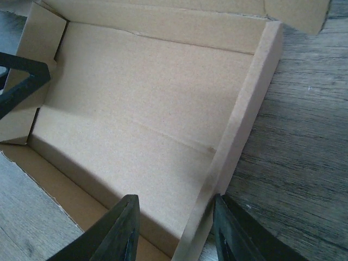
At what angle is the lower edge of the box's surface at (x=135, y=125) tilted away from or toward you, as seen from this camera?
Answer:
10° toward
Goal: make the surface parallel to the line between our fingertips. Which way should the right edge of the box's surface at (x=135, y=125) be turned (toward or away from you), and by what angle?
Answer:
turn it 28° away from me
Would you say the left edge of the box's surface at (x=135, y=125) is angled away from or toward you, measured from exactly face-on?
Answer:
away
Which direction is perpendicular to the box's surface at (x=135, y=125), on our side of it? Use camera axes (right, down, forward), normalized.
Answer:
x=-0.48, y=-0.11, z=-0.87
